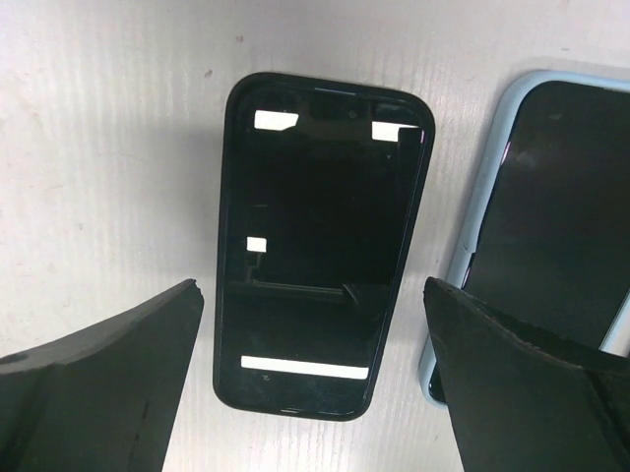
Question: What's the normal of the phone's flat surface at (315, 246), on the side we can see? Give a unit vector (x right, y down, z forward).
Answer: (-0.02, 0.34, -0.94)

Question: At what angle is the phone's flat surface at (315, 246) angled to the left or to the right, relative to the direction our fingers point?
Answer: 1° to the left.

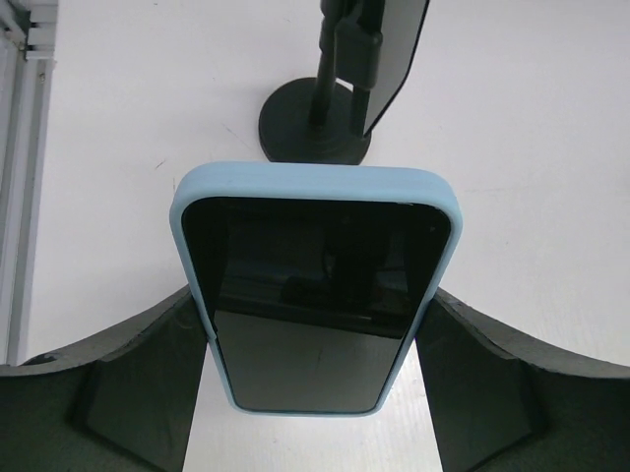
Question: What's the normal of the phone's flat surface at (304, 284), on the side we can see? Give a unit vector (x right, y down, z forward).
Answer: (-0.01, 0.68, -0.73)

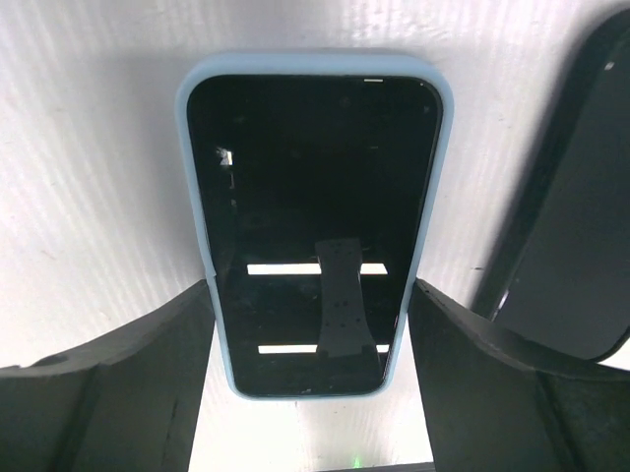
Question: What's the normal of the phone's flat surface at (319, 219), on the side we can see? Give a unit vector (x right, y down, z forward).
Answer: (0.06, 0.56, -0.83)

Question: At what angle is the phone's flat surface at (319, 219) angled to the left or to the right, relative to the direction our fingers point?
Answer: 4° to the right.

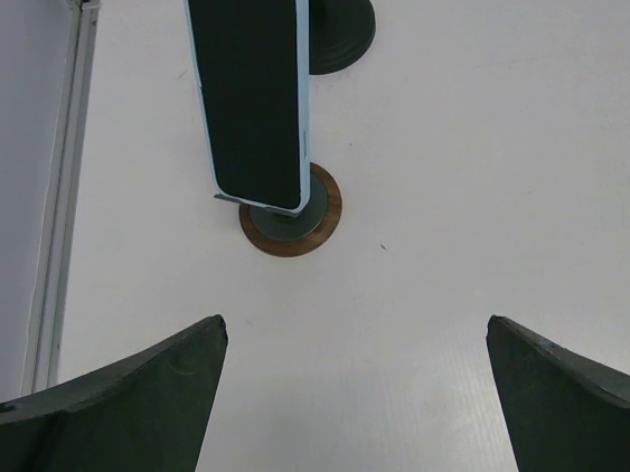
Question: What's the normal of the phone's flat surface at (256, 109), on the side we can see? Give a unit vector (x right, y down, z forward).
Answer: (-0.42, 0.53, -0.74)

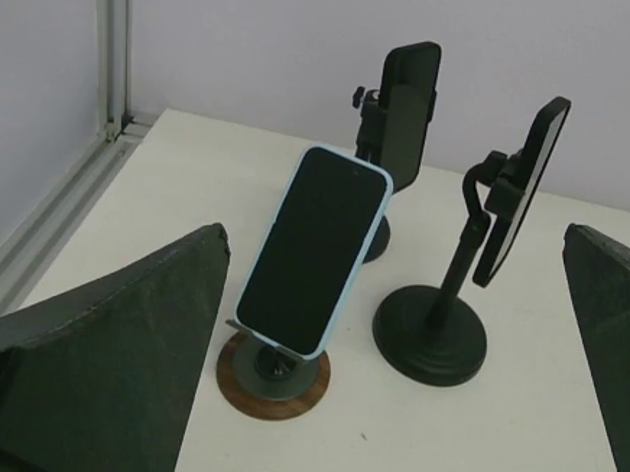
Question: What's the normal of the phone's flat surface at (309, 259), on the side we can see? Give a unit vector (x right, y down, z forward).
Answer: (-0.32, -0.01, -0.95)

